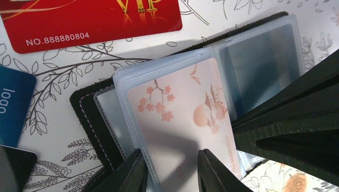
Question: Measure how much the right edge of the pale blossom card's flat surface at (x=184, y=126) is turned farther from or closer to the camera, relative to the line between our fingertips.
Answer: 27 degrees farther

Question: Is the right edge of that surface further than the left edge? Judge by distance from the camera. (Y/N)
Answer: Y

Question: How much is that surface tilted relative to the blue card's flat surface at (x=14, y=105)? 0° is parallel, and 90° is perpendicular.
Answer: 5 degrees

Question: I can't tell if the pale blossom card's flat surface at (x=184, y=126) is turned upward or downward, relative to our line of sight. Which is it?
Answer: Down

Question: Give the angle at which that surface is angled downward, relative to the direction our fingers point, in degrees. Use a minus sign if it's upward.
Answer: -19

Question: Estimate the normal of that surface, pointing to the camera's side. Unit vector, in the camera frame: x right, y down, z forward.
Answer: (0.43, 0.10, -0.90)

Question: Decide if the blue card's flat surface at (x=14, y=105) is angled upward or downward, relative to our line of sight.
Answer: Down

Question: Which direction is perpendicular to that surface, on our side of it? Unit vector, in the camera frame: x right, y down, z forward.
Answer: (0.34, 0.11, -0.93)

